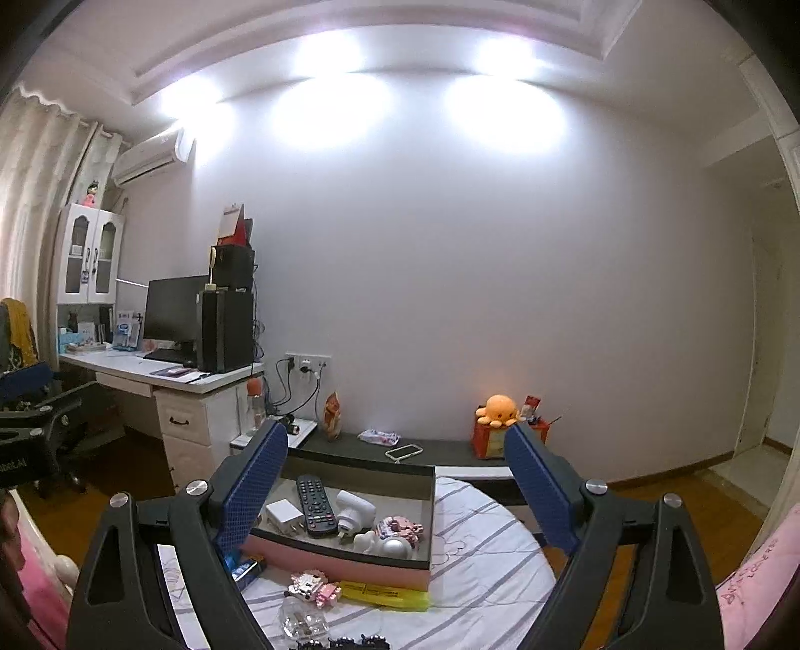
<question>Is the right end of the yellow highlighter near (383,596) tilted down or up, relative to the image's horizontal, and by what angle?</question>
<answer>10 degrees down</answer>
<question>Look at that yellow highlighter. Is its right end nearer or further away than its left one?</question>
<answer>Nearer</answer>
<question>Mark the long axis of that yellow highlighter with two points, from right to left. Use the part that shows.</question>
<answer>(429,603) and (338,587)</answer>
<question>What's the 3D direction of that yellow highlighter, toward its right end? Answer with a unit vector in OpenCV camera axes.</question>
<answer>(0.98, 0.01, -0.21)</answer>
